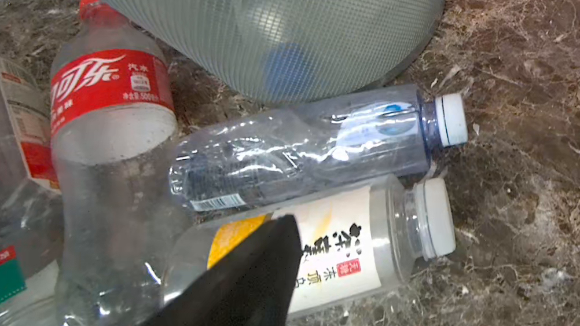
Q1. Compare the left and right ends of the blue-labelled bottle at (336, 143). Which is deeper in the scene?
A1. The left end

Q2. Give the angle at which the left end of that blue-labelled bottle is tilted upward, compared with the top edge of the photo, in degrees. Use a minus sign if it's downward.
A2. -12

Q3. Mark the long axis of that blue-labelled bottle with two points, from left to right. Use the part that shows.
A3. (169, 180) and (464, 115)

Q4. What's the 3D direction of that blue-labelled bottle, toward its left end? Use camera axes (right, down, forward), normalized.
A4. x=-0.92, y=0.13, z=0.37

